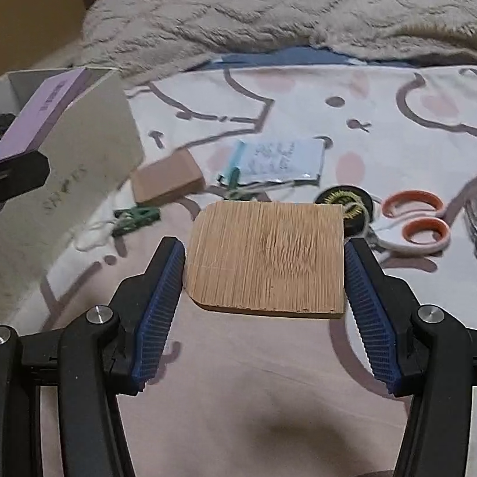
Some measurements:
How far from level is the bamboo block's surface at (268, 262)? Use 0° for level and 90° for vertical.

16°

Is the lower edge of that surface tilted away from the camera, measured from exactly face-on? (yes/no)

no

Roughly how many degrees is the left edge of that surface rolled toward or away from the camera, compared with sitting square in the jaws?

5° away

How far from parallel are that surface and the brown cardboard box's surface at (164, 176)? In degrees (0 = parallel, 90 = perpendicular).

16°

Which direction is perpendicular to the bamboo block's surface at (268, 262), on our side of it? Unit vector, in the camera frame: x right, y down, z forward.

[-0.14, -0.43, -0.89]

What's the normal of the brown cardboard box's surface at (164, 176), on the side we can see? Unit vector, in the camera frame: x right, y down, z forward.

[-0.23, -0.64, -0.73]

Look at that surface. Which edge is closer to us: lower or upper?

lower

